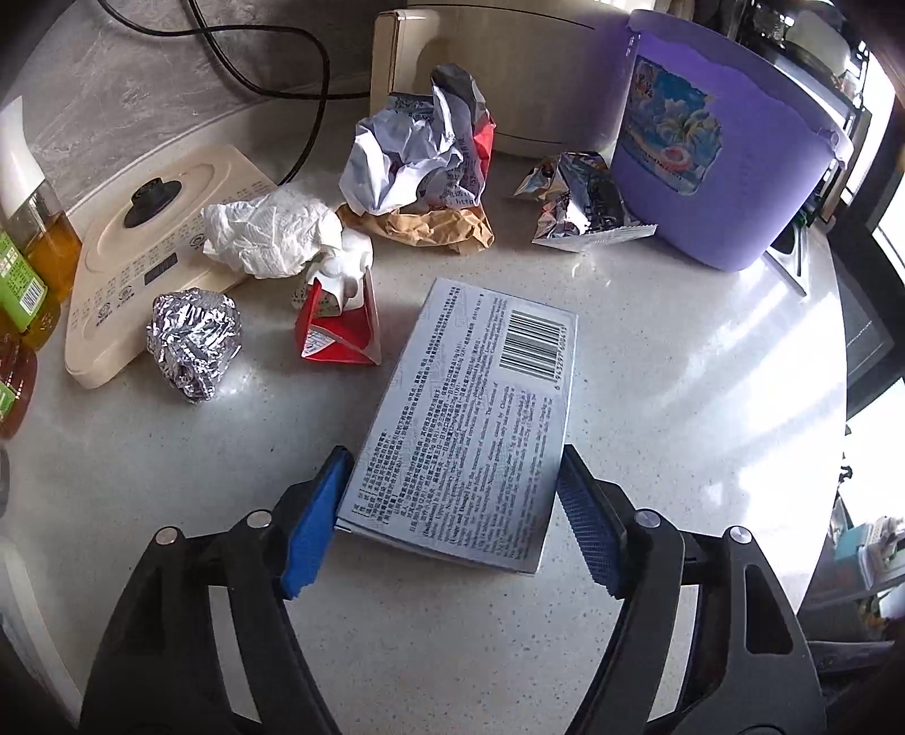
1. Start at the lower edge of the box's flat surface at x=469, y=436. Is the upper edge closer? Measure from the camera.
nope
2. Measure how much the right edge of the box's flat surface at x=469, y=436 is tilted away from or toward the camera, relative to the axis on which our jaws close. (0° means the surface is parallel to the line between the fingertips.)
away by 2 deg
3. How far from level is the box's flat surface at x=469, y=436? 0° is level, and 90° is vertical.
1 deg
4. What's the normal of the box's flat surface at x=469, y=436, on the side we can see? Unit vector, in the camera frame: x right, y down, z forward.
(0.05, -0.51, -0.86)
